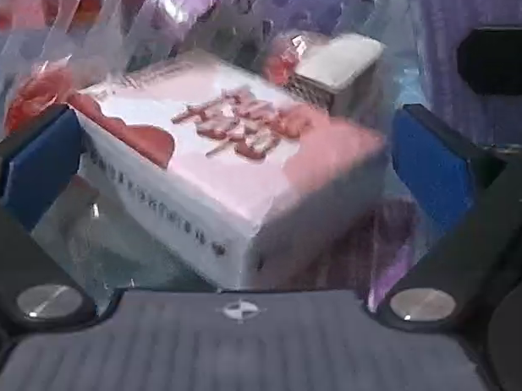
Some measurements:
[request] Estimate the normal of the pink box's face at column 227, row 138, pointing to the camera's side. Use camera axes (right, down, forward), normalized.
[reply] x=0.05, y=-0.71, z=-0.70
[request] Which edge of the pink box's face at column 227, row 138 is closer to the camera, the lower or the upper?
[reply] The lower edge.
